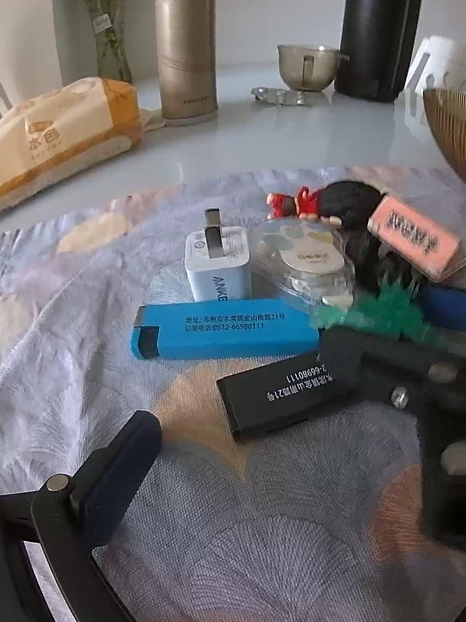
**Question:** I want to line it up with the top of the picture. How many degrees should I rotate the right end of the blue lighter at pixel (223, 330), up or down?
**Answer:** Turn it down by 2°.

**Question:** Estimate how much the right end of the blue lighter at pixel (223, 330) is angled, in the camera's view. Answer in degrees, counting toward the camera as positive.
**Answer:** 7

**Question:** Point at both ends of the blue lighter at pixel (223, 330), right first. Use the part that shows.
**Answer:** (318, 328) and (130, 333)

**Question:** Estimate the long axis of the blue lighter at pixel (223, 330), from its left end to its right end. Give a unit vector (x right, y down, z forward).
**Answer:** (1.00, -0.03, -0.09)

